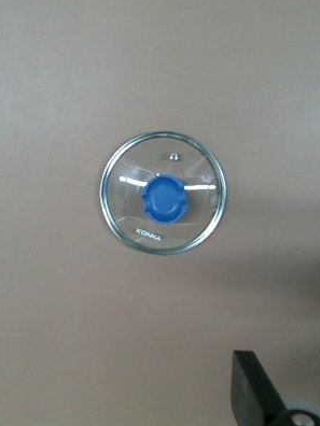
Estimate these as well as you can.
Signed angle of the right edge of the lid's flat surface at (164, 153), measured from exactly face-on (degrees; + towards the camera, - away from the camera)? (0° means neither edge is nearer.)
-4
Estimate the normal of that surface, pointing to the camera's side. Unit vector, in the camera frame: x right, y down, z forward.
[0.05, 0.16, -0.99]
